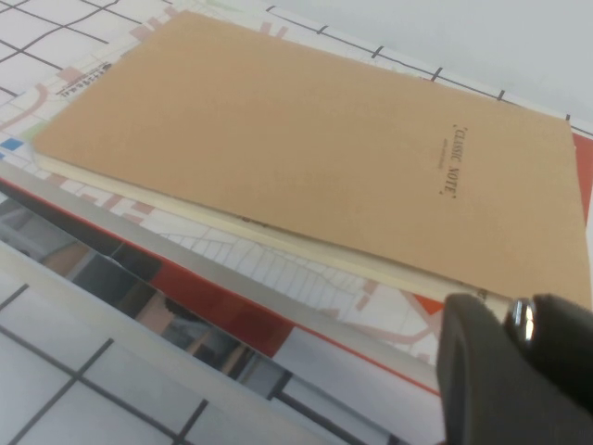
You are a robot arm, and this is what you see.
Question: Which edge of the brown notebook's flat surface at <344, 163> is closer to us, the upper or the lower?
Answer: The lower edge.

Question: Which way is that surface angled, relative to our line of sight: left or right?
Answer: Right.

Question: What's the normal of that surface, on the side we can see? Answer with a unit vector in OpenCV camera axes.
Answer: [0.13, -0.72, -0.69]

